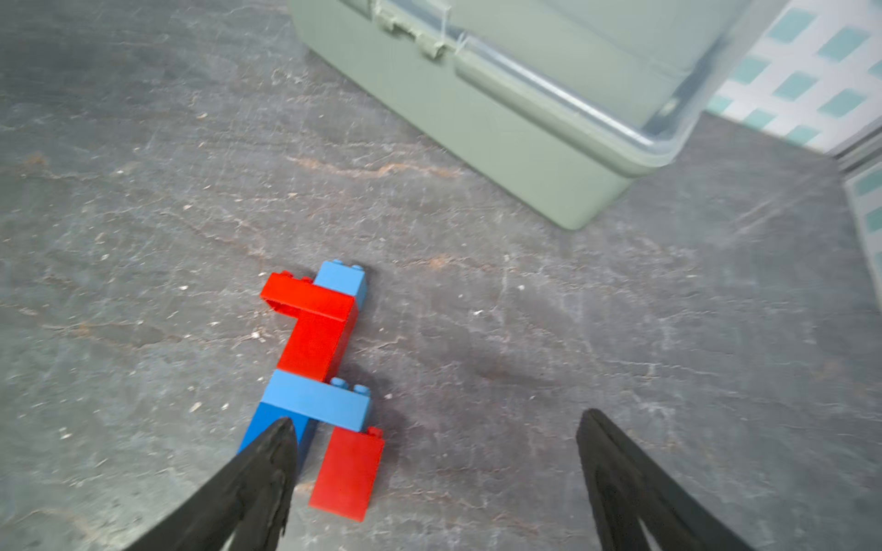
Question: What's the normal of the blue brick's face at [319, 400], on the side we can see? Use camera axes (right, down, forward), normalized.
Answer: [0.14, -0.42, -0.90]

